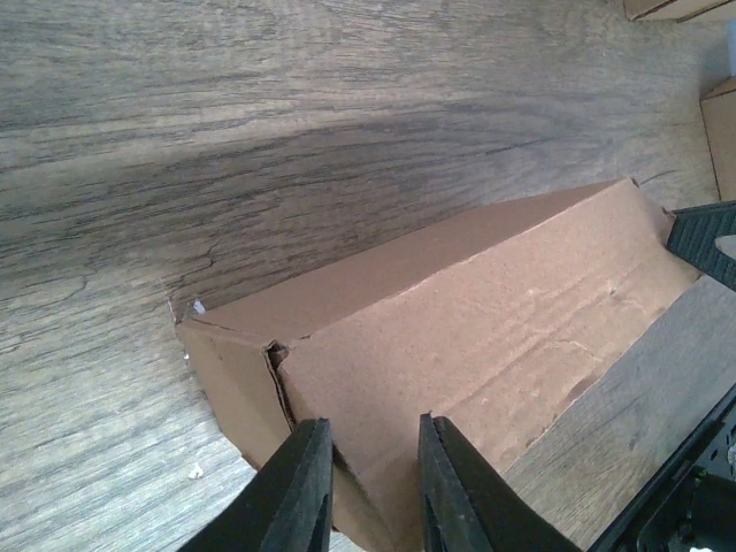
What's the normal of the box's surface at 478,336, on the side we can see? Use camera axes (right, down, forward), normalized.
x=0.36, y=-0.47, z=-0.81
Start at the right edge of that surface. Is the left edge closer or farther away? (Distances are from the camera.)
closer
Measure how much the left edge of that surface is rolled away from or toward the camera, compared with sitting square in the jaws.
22 degrees toward
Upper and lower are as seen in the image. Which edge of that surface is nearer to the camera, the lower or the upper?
lower
